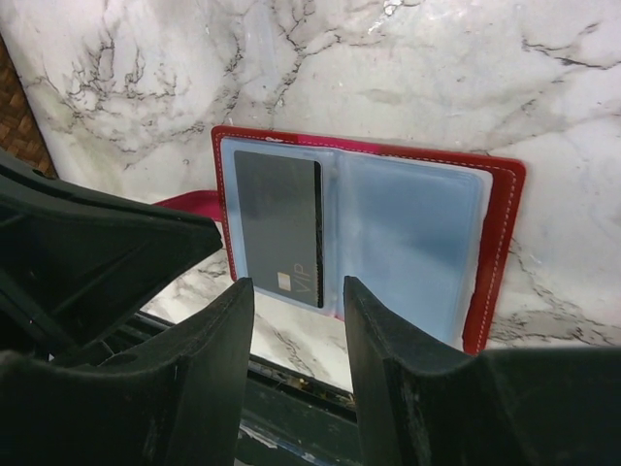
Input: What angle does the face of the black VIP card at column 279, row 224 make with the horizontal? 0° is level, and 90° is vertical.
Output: 0 deg
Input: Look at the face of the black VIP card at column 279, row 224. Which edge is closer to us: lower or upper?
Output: upper
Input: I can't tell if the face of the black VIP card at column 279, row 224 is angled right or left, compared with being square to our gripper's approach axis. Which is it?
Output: left
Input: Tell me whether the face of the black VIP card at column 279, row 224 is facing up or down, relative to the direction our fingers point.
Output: up
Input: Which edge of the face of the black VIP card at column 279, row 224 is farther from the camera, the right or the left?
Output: left
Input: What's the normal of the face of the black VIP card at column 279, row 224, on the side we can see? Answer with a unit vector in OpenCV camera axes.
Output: x=-0.53, y=0.39, z=-0.75
